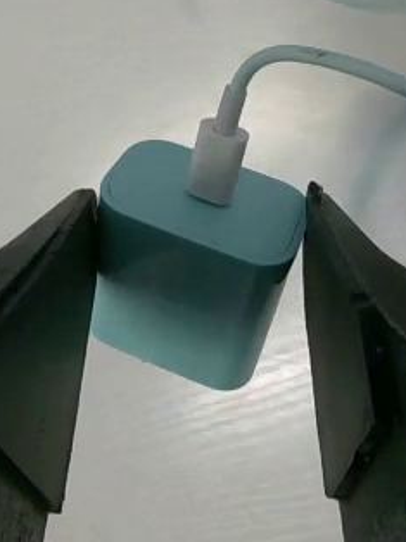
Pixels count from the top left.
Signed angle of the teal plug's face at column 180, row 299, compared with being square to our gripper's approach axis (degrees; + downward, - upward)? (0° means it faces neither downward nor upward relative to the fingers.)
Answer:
-21
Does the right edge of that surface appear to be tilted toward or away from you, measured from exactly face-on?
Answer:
Toward.
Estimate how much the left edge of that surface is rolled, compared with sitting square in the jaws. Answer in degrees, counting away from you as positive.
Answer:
14
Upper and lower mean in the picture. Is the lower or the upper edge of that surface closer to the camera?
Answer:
Upper.
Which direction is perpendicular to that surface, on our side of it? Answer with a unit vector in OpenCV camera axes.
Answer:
(-0.27, 0.64, -0.72)
